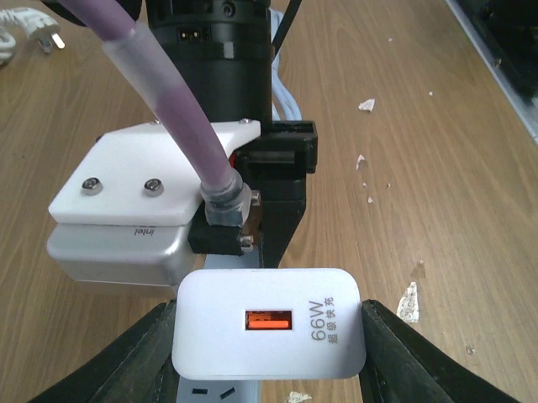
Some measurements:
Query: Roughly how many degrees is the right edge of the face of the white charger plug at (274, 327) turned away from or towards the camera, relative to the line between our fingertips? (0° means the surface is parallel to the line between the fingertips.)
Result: 0 deg.
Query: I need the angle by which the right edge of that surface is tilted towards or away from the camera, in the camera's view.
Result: 1 deg away.
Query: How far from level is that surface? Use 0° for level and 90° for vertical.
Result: 9 deg.
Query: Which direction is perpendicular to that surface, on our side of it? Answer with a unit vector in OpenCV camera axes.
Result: [0.00, -0.38, -0.93]
